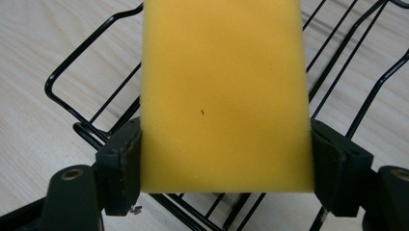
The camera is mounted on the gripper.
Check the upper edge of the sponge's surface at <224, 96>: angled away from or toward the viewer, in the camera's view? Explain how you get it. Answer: Normal (right, down, forward): (0.00, -0.09, -1.00)
Result: Away from the viewer.
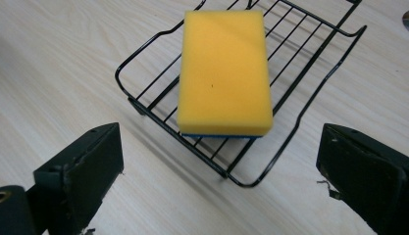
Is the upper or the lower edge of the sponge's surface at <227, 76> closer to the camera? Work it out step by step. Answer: Normal (right, down, forward): (-0.03, -0.35, -0.94)
Result: The lower edge.
